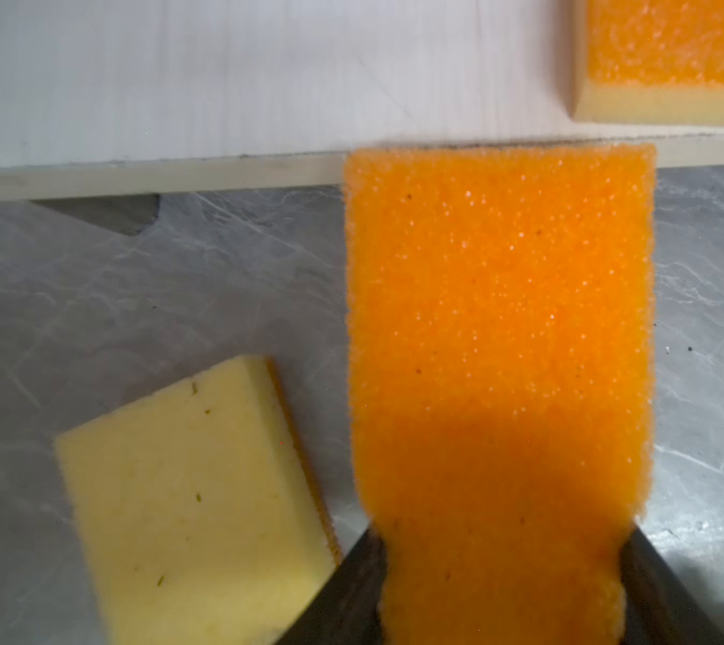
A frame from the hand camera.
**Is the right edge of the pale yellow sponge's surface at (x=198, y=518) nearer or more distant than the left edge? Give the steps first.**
Normal (right, down, forward): (-0.32, -0.09, -0.94)
Result: nearer

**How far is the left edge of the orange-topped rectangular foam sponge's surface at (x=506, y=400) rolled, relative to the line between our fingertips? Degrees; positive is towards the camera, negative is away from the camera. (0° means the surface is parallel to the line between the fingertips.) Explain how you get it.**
Normal (right, down, forward): (-0.35, 0.01, -0.94)
Line between the fingertips: (0.94, 0.00, -0.35)
Result: 0

